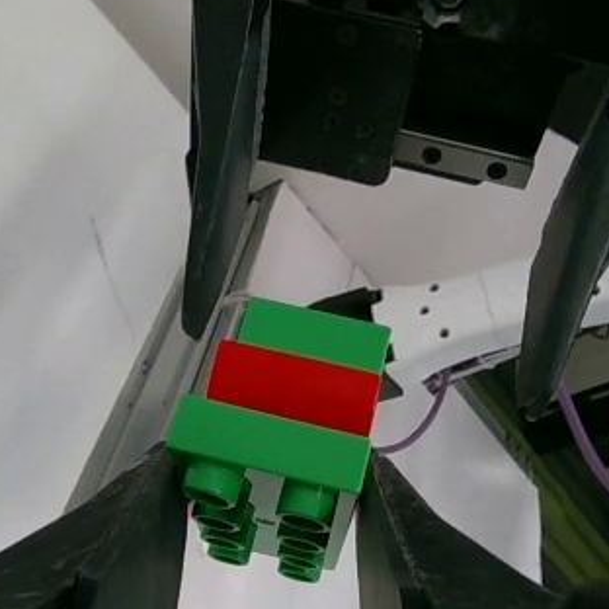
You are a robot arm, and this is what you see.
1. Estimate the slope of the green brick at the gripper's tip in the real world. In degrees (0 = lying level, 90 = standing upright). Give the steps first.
Ends: right (388, 351); left (240, 319)
Axis, left to right (right, down, forward): x=0.97, y=0.21, z=-0.10
Up: x=0.78, y=-0.40, z=-0.49
Result: 46°
